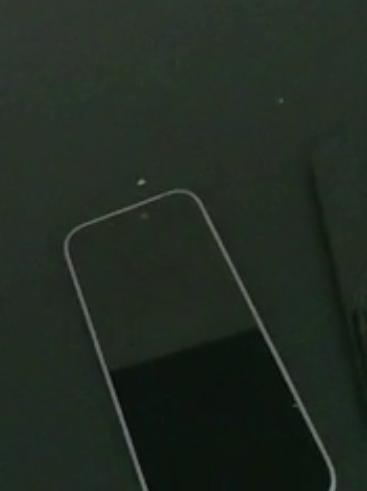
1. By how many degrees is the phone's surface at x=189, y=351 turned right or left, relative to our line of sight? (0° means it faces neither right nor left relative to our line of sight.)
left by 7°
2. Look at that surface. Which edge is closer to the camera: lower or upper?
the lower edge
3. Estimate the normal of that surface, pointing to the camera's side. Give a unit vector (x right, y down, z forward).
[-0.12, -0.52, -0.84]
